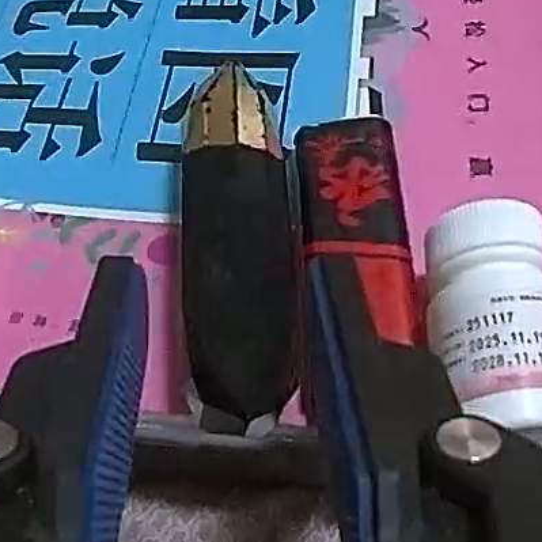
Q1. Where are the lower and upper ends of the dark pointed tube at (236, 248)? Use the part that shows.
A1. (246, 432) and (226, 63)

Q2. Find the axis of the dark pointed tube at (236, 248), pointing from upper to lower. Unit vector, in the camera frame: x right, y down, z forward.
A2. (0.07, 0.88, -0.48)

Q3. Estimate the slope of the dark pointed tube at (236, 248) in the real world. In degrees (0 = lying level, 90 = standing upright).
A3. 4 degrees.

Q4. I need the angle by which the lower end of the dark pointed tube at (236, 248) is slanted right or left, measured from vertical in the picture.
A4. 3 degrees right.

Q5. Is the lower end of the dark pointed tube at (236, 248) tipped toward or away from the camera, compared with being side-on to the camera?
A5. Toward the camera.

